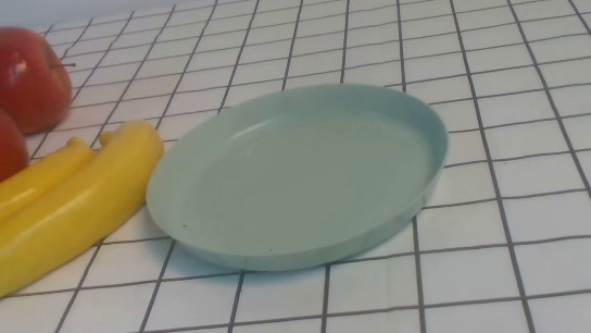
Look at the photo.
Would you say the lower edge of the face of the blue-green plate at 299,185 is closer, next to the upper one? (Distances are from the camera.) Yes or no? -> yes
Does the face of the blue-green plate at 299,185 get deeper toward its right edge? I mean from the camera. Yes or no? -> no
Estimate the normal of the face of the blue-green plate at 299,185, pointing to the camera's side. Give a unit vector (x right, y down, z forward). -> x=-0.21, y=-0.83, z=-0.52
